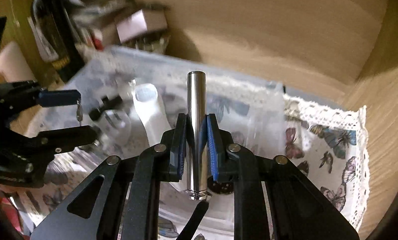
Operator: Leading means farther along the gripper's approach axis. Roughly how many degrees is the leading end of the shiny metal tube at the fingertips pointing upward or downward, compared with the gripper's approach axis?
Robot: upward by 55°
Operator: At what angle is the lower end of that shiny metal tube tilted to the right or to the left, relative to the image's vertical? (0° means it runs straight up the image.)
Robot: 0°
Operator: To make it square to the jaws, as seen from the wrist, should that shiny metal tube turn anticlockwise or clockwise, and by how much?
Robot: 0°
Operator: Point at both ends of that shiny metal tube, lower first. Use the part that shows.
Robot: [197, 199] and [196, 71]
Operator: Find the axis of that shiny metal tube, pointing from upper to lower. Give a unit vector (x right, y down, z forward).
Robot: [0.01, 0.99, -0.10]
